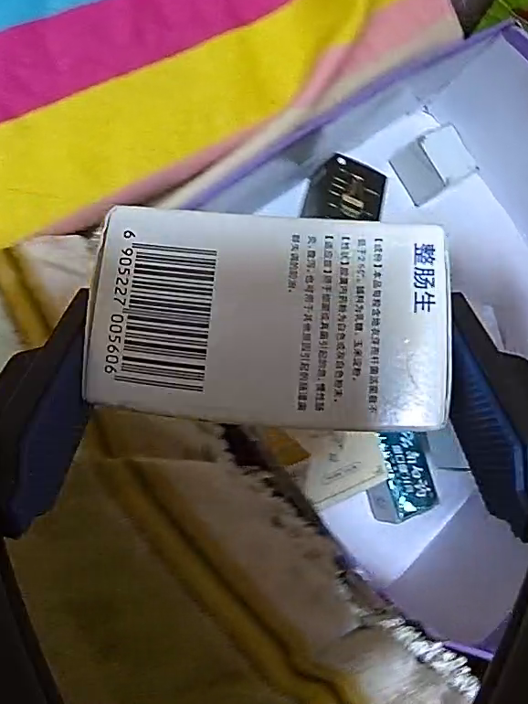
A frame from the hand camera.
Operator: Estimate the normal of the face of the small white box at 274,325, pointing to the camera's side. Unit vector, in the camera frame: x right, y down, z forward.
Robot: [-0.03, -0.06, -1.00]
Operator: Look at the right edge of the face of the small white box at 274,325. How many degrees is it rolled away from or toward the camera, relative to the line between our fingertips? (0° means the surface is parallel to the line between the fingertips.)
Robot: Toward by 2 degrees
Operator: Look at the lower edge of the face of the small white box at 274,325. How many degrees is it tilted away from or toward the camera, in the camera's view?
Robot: Toward by 6 degrees
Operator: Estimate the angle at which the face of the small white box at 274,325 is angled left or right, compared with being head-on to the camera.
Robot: Left by 1 degree
